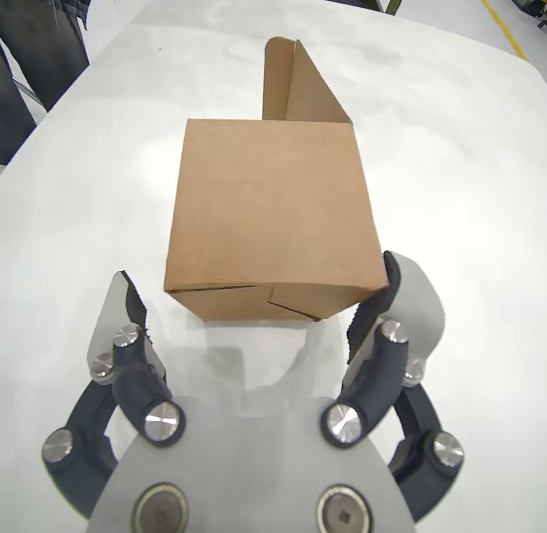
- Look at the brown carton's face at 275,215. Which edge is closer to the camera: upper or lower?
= lower
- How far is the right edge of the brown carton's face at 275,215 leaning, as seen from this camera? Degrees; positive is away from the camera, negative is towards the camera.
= 5
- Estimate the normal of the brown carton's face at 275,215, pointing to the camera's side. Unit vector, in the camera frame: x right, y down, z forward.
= (0.07, -0.29, -0.95)
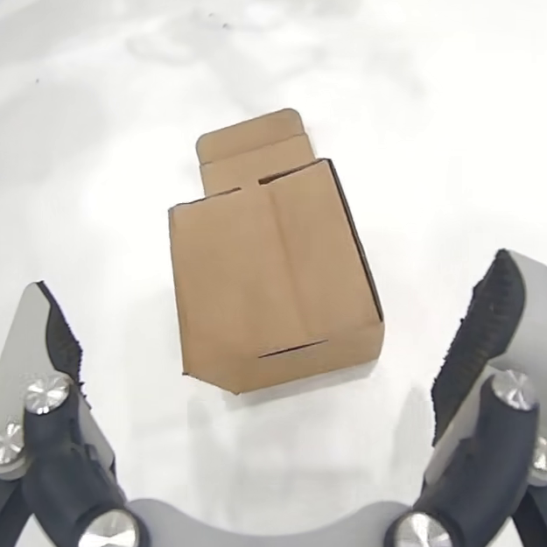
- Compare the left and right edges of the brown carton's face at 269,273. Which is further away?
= left
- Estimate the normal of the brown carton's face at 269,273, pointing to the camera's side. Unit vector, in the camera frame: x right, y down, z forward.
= (-0.22, -0.32, -0.92)
